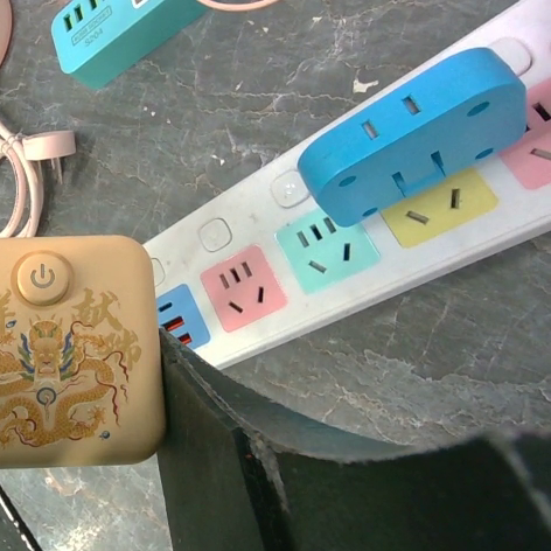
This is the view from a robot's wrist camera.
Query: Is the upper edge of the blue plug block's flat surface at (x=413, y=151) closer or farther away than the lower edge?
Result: Closer.
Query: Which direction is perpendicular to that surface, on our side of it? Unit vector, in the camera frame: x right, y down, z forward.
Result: x=0.38, y=0.86, z=-0.34
